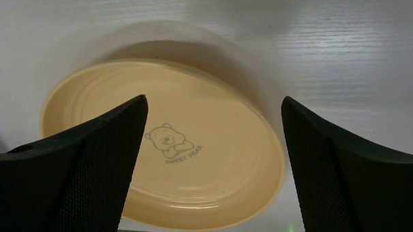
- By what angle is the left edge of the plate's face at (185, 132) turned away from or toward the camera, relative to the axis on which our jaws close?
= 6° away
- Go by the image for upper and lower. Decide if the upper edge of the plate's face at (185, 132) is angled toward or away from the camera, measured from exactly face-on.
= toward
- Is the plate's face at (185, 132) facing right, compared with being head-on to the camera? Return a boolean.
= false
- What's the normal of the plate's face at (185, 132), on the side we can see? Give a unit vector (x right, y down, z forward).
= [-0.16, 0.67, -0.73]
